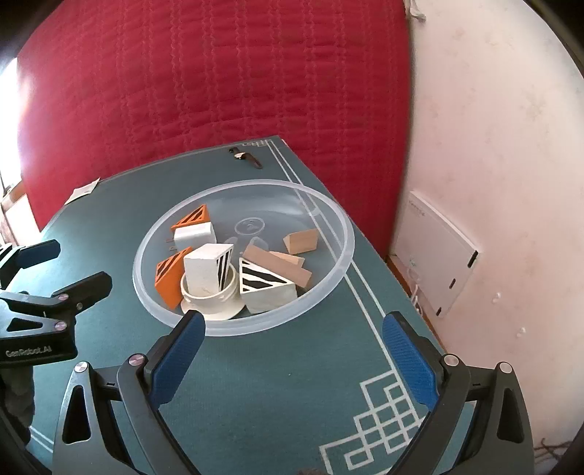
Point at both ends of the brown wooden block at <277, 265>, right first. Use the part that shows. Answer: <309, 281> and <244, 249>
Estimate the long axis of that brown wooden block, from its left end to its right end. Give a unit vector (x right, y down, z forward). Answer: x=0.88, y=0.38, z=-0.30
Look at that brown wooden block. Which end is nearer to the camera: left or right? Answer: right
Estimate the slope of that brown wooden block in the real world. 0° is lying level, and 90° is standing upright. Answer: 8 degrees
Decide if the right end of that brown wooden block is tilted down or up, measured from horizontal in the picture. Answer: down
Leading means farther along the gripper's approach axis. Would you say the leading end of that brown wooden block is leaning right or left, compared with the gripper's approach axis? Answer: left
